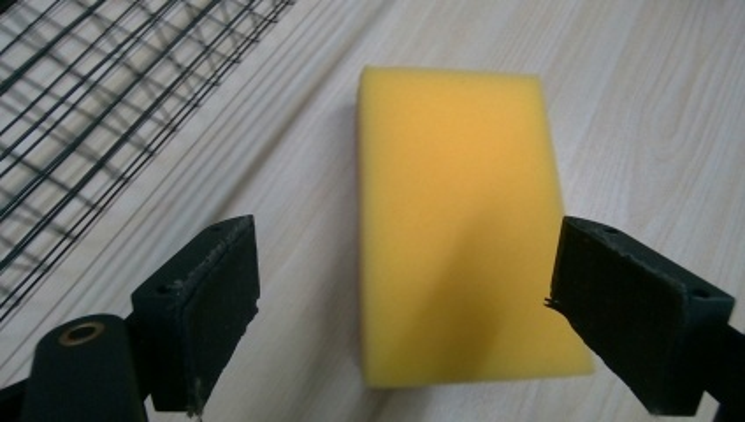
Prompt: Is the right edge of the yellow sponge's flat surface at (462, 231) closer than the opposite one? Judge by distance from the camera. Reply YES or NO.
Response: NO

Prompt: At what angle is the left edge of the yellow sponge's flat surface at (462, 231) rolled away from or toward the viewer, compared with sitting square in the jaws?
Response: Toward the viewer by 7°

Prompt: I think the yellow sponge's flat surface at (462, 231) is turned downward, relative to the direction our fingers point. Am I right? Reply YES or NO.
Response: NO

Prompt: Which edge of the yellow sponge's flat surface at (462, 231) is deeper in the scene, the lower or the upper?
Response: The upper edge

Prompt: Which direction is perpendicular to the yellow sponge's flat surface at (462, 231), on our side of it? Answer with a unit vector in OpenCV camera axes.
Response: [0.13, -0.25, -0.96]

